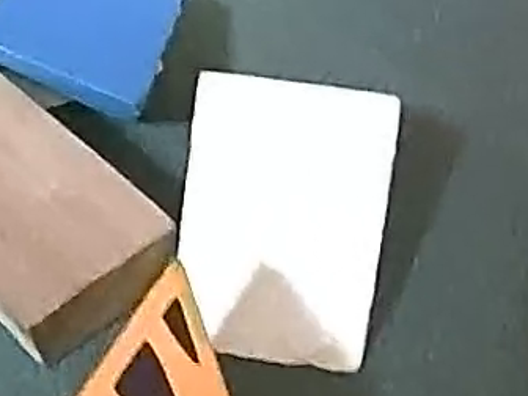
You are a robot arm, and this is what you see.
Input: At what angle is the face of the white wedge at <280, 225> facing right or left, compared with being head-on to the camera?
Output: 0 degrees
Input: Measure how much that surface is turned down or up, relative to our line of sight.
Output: down by 1 degree
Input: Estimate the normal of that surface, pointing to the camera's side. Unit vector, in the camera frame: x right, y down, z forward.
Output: x=-0.02, y=-0.01, z=-1.00
